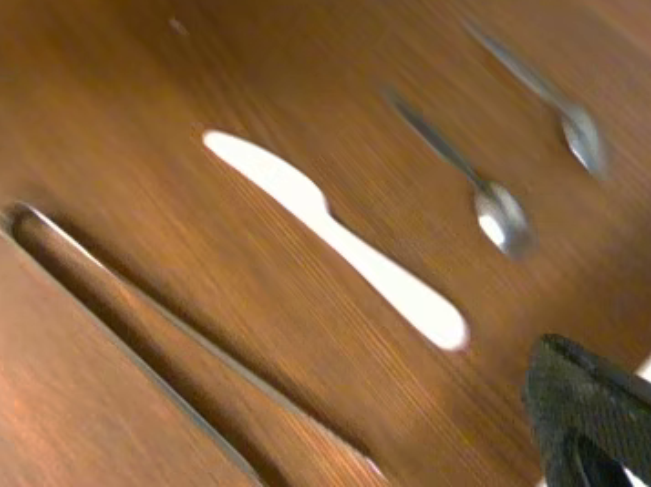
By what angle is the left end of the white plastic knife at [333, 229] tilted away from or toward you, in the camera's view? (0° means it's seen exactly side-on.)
Away by 8 degrees.
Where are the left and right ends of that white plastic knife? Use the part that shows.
[213, 122] and [464, 345]
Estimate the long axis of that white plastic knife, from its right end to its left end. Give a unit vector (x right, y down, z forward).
(-0.74, -0.66, 0.12)
